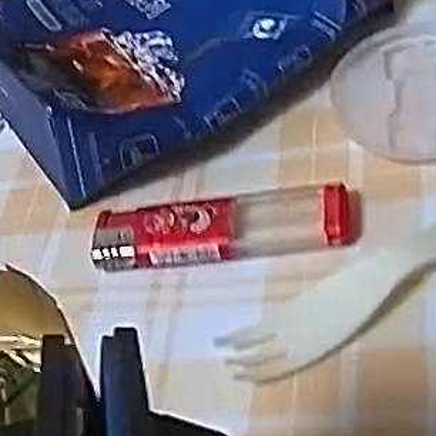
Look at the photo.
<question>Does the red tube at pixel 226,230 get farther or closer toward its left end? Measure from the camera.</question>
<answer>farther</answer>
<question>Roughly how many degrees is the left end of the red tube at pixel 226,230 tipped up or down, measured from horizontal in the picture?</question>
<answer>down by 8°</answer>
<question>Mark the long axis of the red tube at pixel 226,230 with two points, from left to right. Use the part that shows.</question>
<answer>89,247 and 362,211</answer>
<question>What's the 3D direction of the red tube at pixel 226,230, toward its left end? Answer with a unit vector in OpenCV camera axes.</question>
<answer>(-0.98, 0.13, 0.17)</answer>
